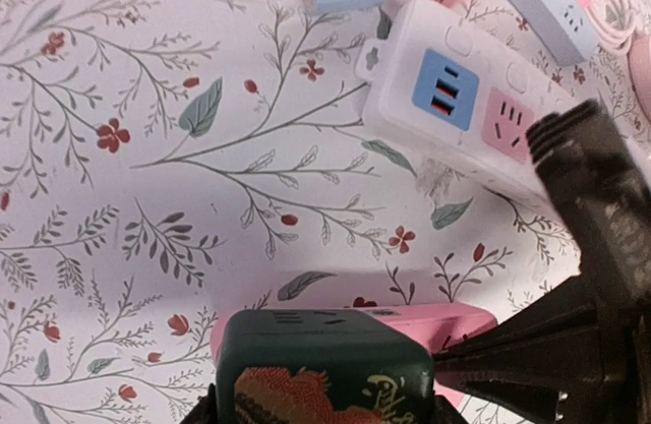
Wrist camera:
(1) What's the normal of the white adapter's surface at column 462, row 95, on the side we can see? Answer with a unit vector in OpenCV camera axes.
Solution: (0.21, 0.04, -0.98)
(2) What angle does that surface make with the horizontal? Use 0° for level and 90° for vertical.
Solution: 1°
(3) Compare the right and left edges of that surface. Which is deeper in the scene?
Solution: the right edge
